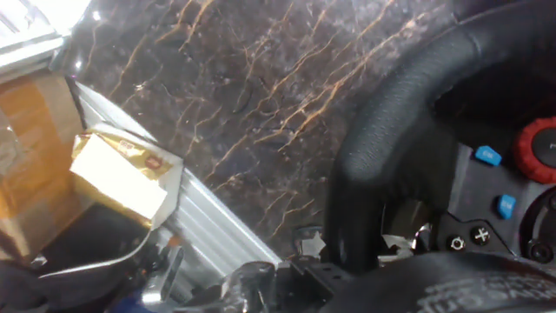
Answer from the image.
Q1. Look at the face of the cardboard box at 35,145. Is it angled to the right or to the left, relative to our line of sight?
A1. Right.

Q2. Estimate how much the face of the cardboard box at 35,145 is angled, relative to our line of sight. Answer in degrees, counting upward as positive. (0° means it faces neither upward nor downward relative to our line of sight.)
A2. -10

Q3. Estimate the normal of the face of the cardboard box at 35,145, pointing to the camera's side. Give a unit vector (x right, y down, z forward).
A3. [0.95, 0.15, -0.29]

